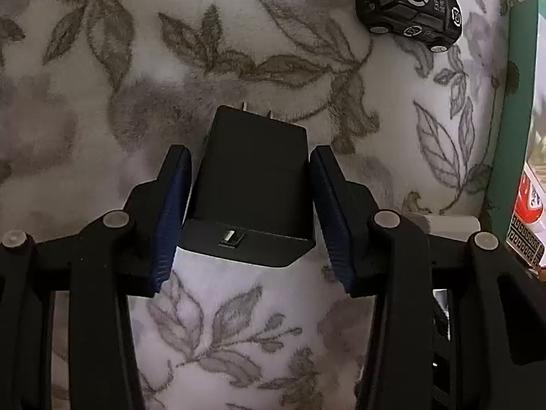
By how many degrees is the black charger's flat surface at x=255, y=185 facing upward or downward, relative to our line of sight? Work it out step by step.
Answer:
Normal (right, down, forward): [0.28, -0.31, -0.91]
Result: Up by 22°
